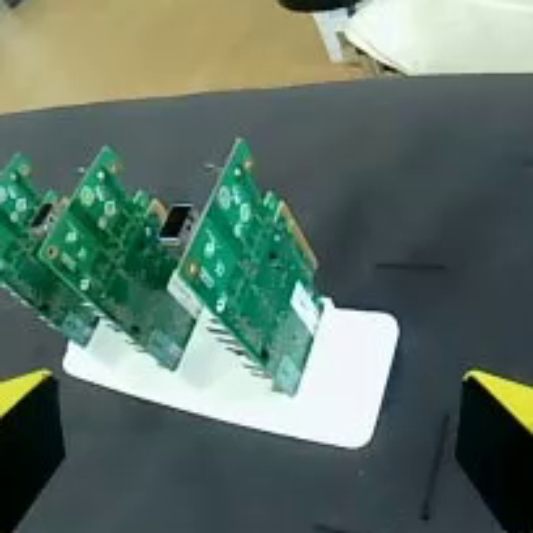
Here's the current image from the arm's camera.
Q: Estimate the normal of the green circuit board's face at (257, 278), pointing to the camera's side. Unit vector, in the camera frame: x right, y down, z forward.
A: (0.86, 0.12, -0.50)
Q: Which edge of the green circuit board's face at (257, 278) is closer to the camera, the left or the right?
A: The left edge
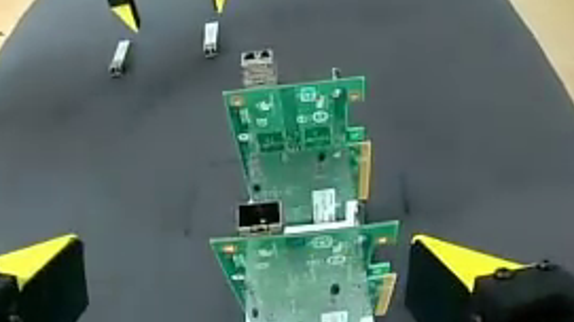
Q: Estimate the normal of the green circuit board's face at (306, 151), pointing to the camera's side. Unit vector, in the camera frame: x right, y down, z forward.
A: (0.07, 0.78, -0.63)
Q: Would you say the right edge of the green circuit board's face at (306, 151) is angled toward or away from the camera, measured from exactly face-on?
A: Away from the camera
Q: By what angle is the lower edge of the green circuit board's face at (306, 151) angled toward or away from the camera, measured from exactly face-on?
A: 50 deg away from the camera
